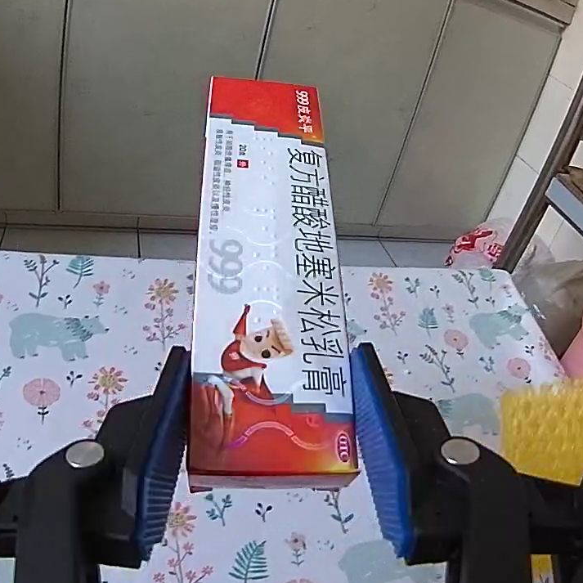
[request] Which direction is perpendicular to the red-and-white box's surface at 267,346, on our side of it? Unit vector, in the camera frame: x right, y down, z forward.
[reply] [0.15, -0.52, -0.84]
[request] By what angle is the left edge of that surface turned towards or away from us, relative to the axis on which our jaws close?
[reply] 6 degrees towards us.
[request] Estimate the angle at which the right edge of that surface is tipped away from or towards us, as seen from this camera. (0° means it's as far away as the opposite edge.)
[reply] 7 degrees away from us.
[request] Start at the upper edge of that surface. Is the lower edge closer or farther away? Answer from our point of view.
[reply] Closer.
